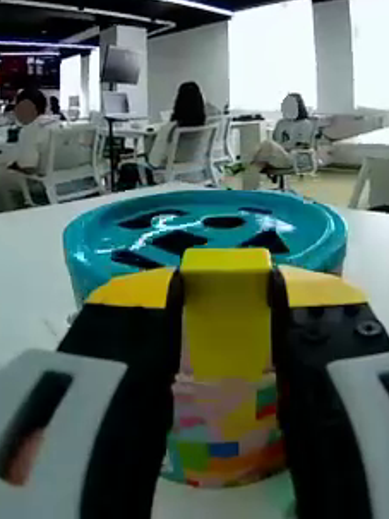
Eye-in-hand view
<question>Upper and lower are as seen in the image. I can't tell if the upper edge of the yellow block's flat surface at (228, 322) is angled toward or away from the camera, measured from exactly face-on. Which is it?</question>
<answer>toward</answer>
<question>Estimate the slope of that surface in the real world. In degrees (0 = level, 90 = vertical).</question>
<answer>84 deg</answer>
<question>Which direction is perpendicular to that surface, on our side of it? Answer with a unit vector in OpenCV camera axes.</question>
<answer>(-0.12, 0.53, -0.84)</answer>
